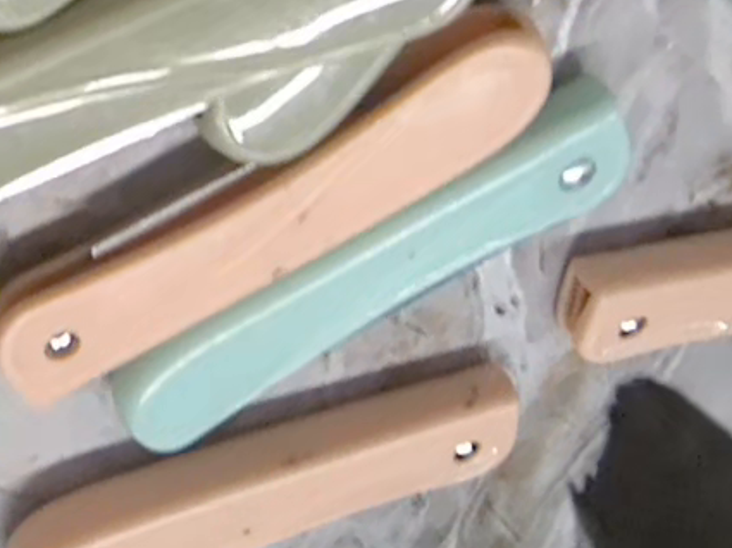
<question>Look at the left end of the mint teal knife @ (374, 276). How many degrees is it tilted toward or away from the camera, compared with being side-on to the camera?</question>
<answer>5° toward</answer>
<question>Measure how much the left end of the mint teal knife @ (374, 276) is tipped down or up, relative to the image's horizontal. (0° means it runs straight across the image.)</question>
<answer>30° down</answer>
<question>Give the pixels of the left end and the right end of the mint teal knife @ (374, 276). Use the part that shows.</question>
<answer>(123, 422) and (633, 126)</answer>
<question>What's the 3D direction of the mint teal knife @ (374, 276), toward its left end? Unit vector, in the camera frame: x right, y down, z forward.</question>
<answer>[-0.87, 0.49, -0.08]</answer>
